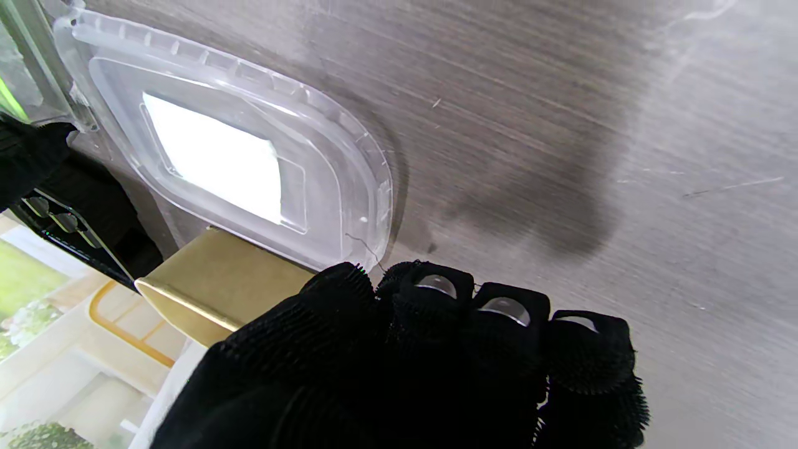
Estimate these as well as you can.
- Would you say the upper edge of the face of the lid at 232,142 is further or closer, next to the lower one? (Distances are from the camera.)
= Closer.
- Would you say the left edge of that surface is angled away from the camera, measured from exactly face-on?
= Yes.
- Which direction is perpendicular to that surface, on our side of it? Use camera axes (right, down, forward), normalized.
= x=-0.38, y=0.70, z=-0.60
